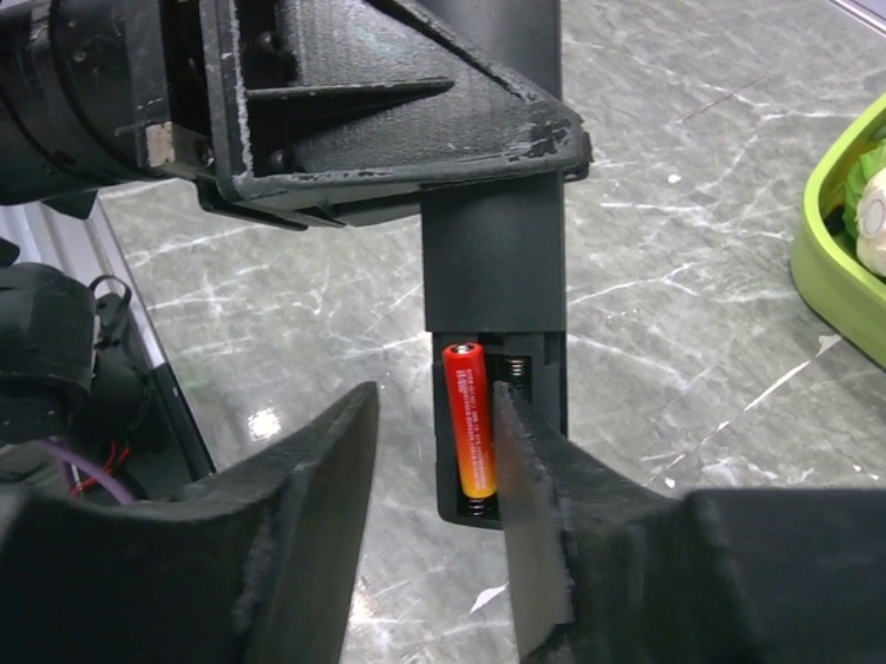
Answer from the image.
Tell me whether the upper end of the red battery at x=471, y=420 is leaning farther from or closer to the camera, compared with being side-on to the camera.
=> closer
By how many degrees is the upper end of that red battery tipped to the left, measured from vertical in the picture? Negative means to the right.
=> 6
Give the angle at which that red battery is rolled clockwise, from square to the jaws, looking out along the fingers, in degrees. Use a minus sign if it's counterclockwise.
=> -9
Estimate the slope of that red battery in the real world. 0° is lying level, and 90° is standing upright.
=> 33 degrees
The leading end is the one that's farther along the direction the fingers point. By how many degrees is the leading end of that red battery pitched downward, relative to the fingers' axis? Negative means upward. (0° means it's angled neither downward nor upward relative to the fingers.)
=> -47
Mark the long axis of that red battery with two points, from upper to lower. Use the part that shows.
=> x=462, y=343 and x=480, y=500
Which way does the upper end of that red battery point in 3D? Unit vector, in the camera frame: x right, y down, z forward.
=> [-0.11, -0.99, -0.13]
